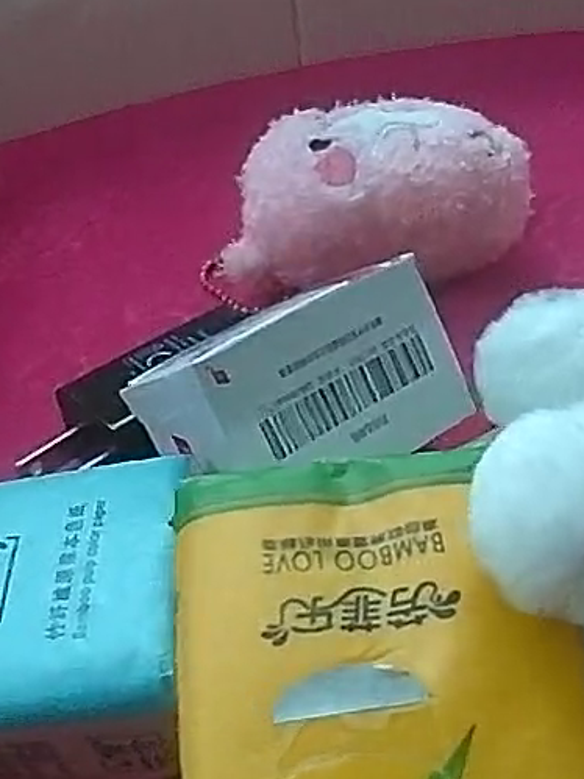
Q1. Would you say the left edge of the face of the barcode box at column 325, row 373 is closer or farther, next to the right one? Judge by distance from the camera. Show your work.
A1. Normal (right, down, forward): x=0.44, y=-0.11, z=-0.89
Result: closer

